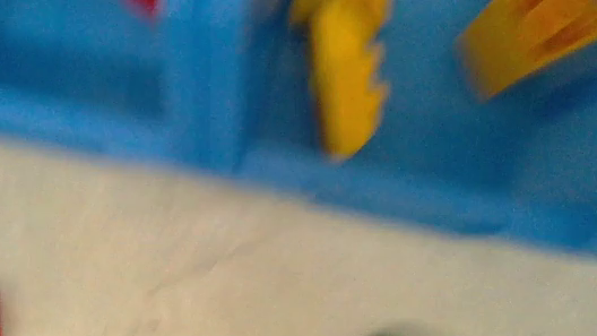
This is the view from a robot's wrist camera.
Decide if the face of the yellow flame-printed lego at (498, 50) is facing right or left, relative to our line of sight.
Left
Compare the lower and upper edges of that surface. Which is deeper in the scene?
Lower
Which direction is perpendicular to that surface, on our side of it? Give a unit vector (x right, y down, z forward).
[-0.89, 0.40, -0.20]
